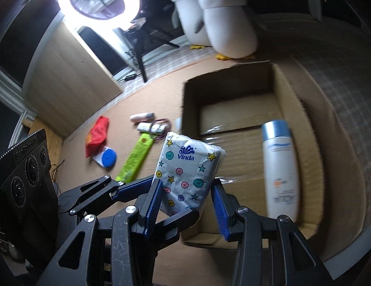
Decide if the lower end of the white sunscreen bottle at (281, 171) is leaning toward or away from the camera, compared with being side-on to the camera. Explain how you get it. Ends: lower (281, 223); upper (272, 120)
Axis, upper to lower (right, down, forward): [-0.10, 0.91, -0.41]
Result: toward
